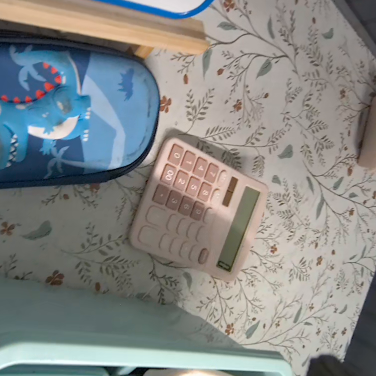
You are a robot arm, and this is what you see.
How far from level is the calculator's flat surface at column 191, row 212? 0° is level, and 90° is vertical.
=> 8 degrees
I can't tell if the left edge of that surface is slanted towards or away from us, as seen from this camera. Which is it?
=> towards us
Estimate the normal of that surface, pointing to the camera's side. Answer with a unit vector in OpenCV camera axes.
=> [0.51, 0.15, -0.85]
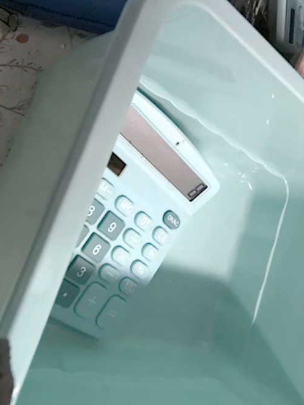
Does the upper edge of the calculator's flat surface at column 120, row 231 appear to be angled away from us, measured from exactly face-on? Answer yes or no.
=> no
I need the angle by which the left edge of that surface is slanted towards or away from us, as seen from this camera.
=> towards us by 28 degrees
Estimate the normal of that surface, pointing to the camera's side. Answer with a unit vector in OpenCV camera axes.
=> [0.51, 0.29, -0.81]
